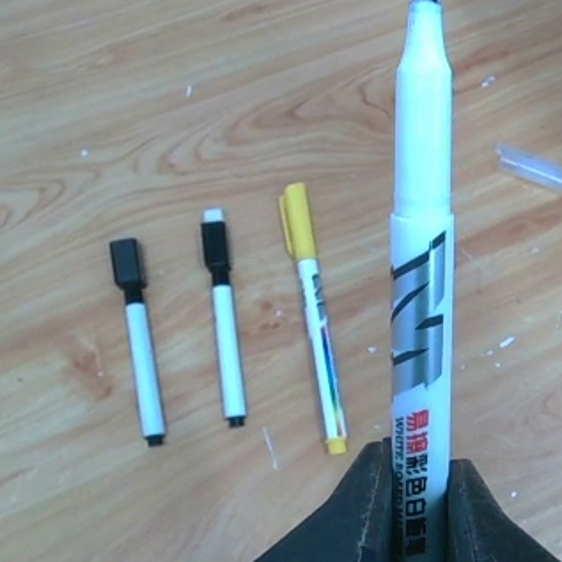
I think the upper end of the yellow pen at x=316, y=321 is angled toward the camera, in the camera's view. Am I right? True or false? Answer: False
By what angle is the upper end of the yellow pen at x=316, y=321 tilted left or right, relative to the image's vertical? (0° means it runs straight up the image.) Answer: 11° left
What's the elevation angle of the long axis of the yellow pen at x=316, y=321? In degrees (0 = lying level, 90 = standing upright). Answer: 1°
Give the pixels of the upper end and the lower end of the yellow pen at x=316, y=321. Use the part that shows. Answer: x=291, y=184 and x=341, y=453
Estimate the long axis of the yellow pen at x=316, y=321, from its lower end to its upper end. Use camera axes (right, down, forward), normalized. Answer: x=-0.15, y=-0.93, z=0.35
